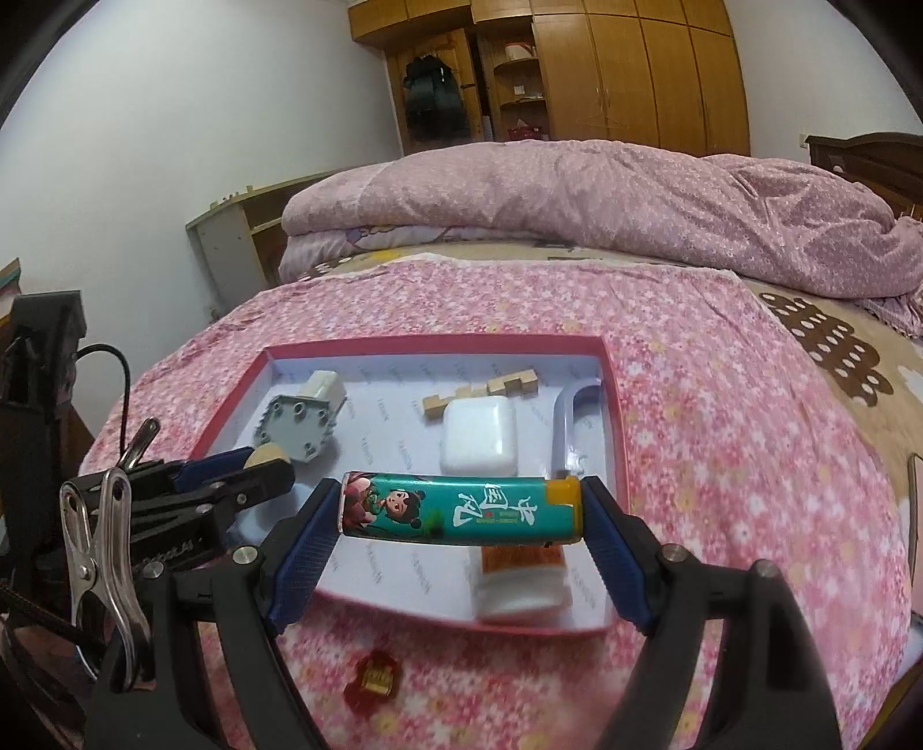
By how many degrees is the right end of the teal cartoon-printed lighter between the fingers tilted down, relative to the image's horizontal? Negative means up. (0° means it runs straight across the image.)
3
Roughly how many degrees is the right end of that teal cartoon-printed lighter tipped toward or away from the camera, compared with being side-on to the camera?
toward by 3°
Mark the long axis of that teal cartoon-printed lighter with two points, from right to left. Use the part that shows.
(582, 513) and (340, 502)
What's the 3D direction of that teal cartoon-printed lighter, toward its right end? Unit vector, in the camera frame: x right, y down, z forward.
[1.00, 0.03, -0.06]
